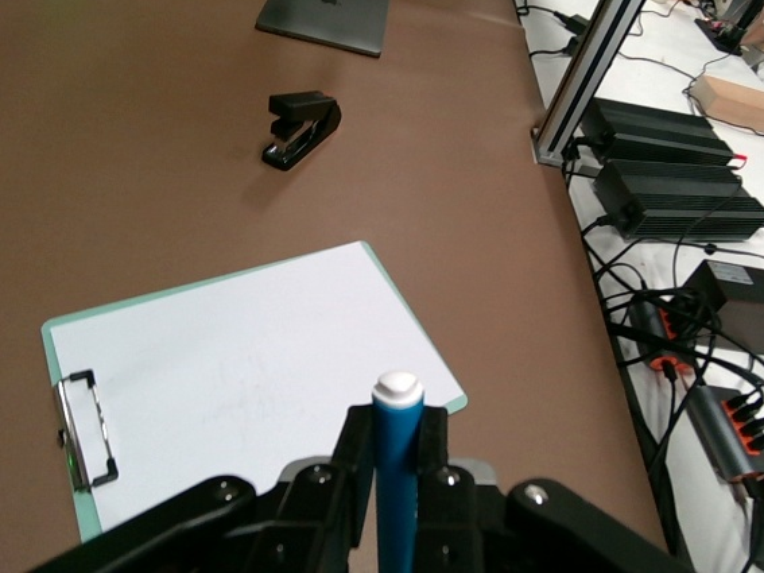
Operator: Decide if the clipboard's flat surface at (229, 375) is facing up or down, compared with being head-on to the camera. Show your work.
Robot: Normal (right, down, forward): [0.19, -0.62, -0.76]
Result: up
